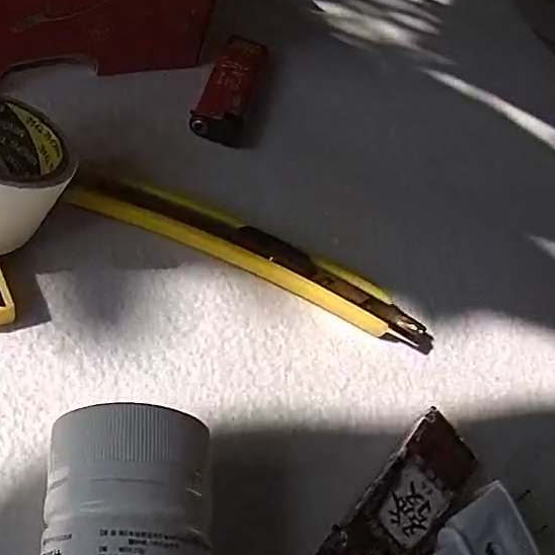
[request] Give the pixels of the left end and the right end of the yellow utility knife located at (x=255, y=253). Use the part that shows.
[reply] (x=66, y=184) and (x=431, y=349)
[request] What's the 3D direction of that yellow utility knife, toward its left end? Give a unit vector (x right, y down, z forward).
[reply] [-0.90, -0.40, -0.16]
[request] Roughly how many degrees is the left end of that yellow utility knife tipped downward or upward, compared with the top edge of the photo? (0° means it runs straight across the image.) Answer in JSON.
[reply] {"direction": "up", "degrees": 24}
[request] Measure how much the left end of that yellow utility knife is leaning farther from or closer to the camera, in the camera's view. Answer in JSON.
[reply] {"direction": "closer", "degrees": 7}
